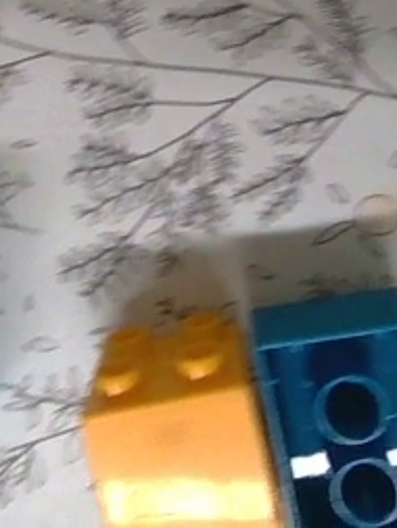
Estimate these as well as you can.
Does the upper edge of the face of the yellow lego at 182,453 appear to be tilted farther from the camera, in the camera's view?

No.

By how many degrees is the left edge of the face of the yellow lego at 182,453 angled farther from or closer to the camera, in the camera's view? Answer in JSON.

{"direction": "farther", "degrees": 2}

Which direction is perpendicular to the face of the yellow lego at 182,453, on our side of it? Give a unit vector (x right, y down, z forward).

x=-0.01, y=0.28, z=-0.96

